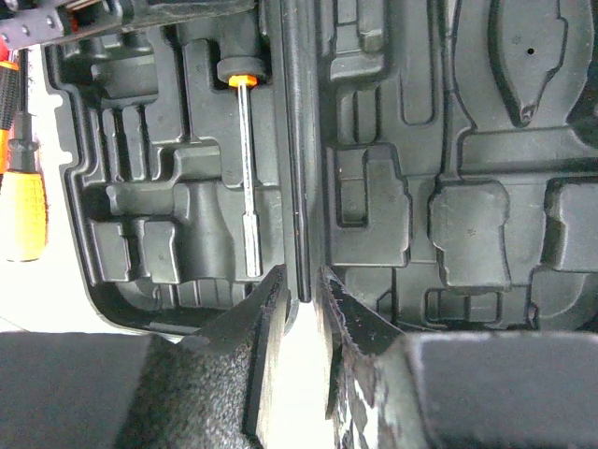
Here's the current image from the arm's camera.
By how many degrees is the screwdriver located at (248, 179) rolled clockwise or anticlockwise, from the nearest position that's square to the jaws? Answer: 2° anticlockwise.
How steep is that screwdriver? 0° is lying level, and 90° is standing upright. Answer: 1°.
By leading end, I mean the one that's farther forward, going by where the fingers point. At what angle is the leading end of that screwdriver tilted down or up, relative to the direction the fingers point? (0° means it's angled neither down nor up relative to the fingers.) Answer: 50° up.
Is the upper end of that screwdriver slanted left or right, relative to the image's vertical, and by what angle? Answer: 3° left.
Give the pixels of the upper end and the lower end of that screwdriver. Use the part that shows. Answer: (242, 75) and (253, 277)
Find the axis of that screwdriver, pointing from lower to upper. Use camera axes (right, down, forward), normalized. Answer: [-0.03, -0.99, -0.16]
